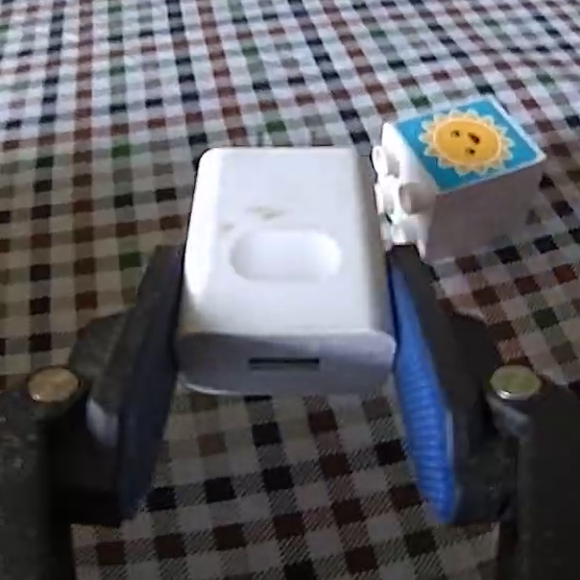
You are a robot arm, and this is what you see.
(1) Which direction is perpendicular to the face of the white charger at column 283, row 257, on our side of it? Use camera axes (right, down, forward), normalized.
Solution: x=-0.03, y=-0.56, z=-0.83
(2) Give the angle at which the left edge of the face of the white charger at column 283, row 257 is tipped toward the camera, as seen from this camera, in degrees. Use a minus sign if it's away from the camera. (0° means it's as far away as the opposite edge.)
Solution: -3
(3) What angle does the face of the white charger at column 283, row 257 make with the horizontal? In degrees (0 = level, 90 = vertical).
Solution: 2 degrees
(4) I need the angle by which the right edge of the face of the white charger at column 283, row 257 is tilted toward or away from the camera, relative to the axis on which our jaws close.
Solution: 3 degrees toward
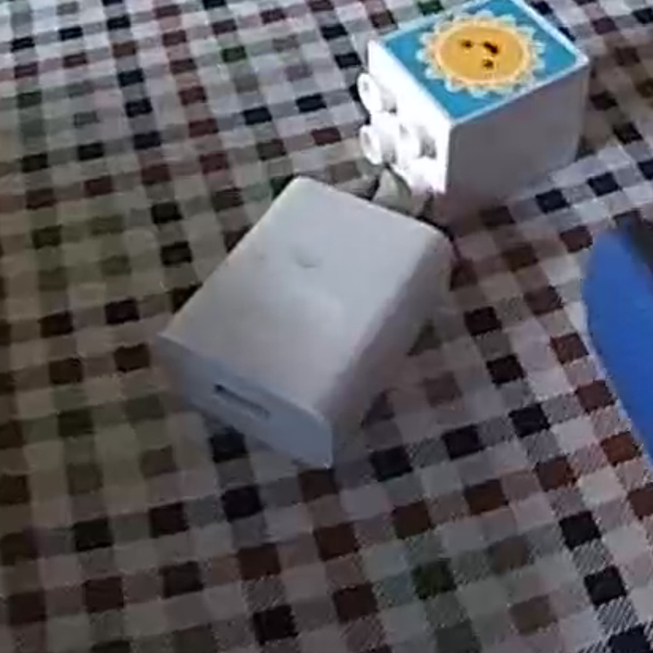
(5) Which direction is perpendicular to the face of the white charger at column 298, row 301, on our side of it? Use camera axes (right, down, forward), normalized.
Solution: x=-0.04, y=-0.57, z=-0.82
